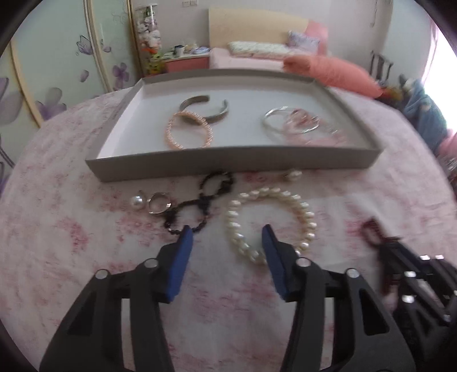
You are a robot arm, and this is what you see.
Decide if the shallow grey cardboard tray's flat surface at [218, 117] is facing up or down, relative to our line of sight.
Up

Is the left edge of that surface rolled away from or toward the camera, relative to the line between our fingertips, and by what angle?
Away by 1°

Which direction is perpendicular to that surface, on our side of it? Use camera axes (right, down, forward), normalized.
[0.01, -0.57, -0.82]

